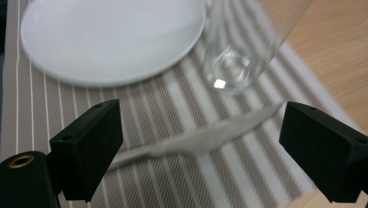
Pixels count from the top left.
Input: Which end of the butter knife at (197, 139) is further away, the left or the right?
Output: Right.
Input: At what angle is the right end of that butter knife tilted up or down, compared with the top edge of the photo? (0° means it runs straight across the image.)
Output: Up by 16°.
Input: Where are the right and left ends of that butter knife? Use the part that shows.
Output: (289, 112) and (107, 165)
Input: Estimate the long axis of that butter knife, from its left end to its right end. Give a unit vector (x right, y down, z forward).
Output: (0.96, -0.25, 0.15)
